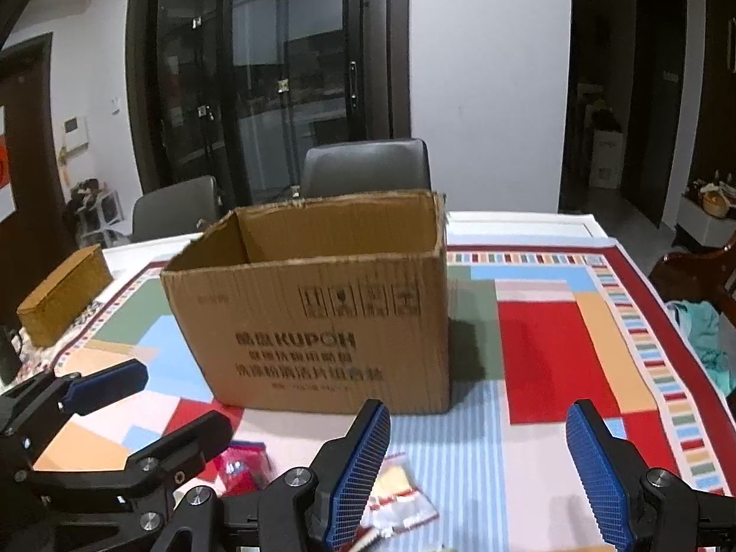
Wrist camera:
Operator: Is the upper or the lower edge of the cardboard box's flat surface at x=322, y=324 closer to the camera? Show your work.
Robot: Normal (right, down, forward): (-0.19, 0.50, -0.85)
Result: The upper edge
